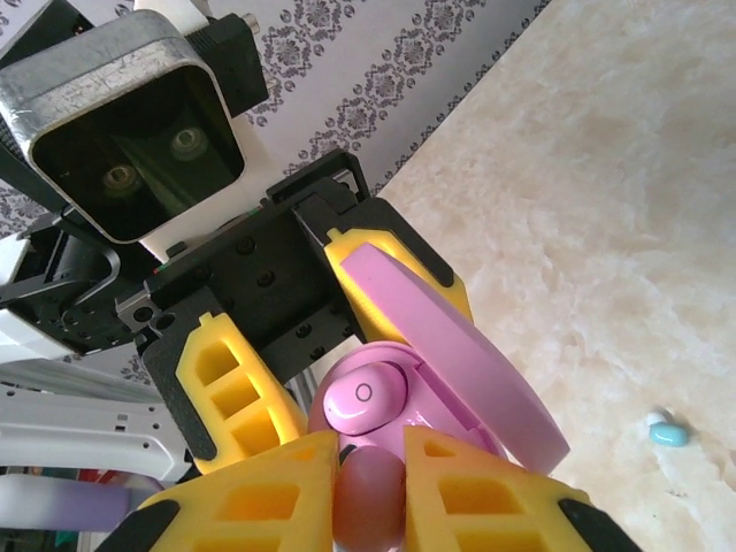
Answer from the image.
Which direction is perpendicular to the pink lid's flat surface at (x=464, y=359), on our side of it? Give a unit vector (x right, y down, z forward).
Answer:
x=-0.27, y=-0.21, z=-0.94
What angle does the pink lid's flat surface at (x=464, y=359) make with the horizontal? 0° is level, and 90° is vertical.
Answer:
31°
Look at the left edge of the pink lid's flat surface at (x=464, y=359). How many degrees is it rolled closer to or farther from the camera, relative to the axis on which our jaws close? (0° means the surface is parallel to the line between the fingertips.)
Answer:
farther by 16°
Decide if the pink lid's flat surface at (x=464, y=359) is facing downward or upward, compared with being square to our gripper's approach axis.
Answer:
up
